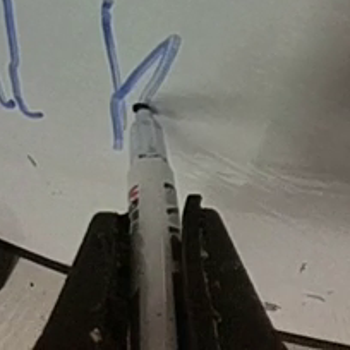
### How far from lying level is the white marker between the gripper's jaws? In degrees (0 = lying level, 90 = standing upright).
47°

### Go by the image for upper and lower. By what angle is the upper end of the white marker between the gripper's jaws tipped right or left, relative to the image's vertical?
4° left

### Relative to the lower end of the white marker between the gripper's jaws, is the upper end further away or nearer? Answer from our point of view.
further away

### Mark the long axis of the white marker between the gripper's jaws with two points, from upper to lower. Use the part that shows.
143,103 and 161,349

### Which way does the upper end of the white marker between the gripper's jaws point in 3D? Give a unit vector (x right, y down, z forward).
[-0.07, -0.42, 0.91]

